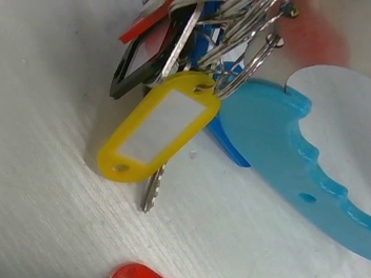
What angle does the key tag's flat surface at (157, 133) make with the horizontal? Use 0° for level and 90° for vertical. 53 degrees
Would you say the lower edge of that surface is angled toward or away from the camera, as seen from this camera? Away
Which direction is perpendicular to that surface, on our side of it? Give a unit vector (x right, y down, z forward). (0.10, 0.72, -0.68)
